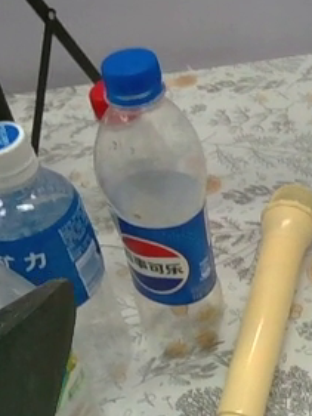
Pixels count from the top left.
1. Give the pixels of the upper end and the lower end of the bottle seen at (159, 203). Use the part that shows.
(126, 49) and (191, 353)
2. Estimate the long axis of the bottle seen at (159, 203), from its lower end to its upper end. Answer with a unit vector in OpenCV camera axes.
x=-0.17, y=-0.77, z=-0.61
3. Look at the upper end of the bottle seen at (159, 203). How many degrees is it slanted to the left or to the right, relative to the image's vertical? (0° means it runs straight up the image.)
12 deg left.
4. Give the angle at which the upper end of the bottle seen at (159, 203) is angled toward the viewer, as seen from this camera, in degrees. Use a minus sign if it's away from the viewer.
40
